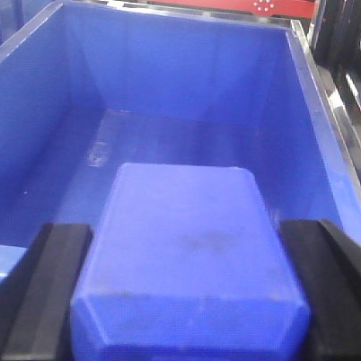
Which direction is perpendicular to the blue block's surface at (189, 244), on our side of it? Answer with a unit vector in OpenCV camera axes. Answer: [0.05, -0.87, -0.50]
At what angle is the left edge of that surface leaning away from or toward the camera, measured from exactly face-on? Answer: 5 deg toward the camera
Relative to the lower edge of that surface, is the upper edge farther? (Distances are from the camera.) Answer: yes
